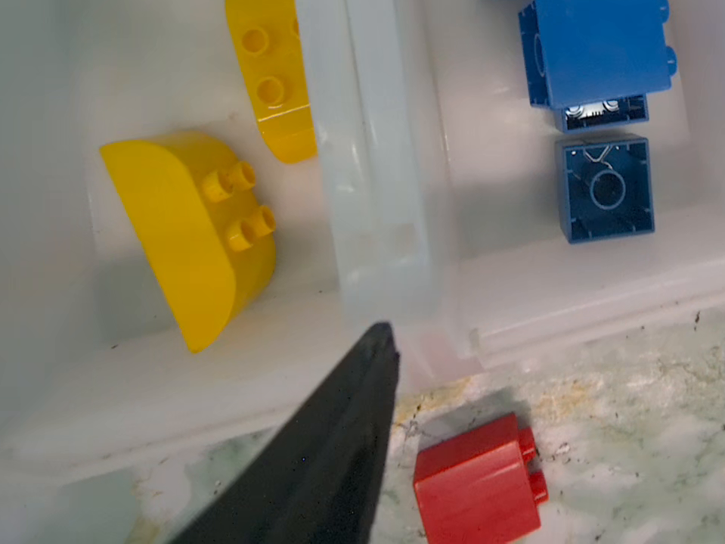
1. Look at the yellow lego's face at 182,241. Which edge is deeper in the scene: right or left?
the left edge
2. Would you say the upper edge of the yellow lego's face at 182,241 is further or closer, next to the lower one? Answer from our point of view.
closer
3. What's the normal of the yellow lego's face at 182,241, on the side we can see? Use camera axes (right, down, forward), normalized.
(-0.18, 0.29, -0.94)
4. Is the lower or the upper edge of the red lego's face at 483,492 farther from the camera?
the lower edge
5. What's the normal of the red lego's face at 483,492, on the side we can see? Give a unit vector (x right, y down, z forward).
(-0.20, 0.29, -0.93)
